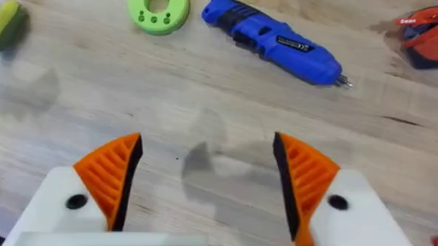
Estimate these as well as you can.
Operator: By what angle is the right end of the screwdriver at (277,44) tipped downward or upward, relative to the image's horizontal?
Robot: down by 30 degrees
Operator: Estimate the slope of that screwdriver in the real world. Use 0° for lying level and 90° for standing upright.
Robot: 2 degrees
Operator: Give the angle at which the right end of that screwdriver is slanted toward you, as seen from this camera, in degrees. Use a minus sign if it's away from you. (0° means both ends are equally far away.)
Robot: 4
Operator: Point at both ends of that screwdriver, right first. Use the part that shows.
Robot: (350,87) and (206,3)
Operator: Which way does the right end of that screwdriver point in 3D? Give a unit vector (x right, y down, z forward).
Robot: x=0.84, y=0.54, z=-0.09
